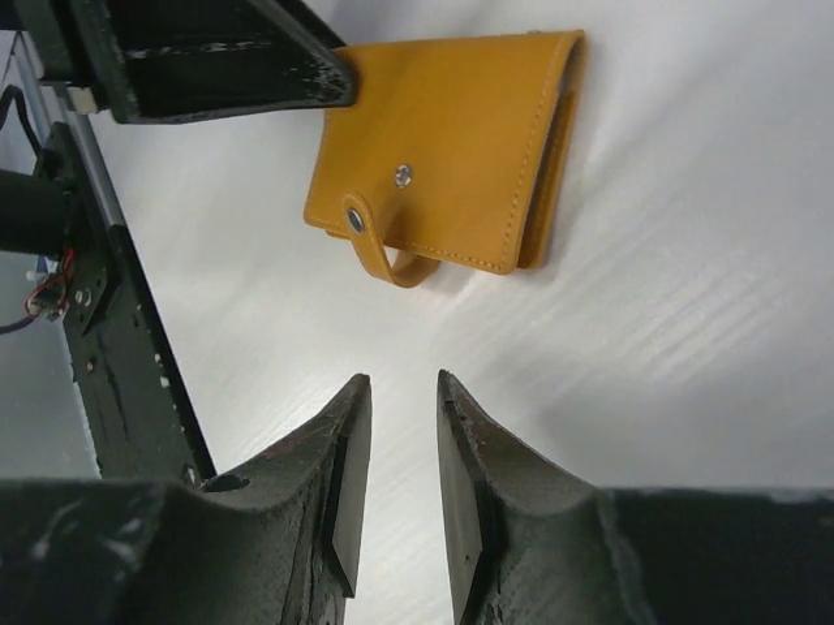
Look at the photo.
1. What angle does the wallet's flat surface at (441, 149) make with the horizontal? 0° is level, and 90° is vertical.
0°
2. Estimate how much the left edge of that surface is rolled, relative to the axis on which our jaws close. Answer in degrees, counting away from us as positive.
40
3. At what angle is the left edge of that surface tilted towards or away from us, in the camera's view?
38° away from us
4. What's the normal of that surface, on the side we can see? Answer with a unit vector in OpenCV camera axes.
[-0.63, -0.03, -0.78]
